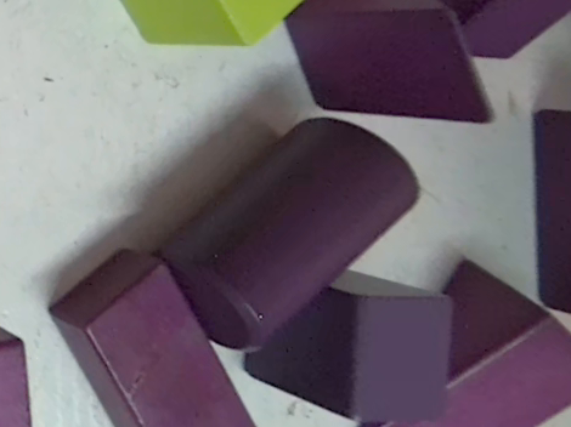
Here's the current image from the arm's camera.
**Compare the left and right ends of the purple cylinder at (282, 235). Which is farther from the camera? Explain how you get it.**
Ends: right (382, 140); left (190, 322)
Axis, left to right (right, down, forward): x=0.57, y=-0.66, z=0.49
Result: the right end

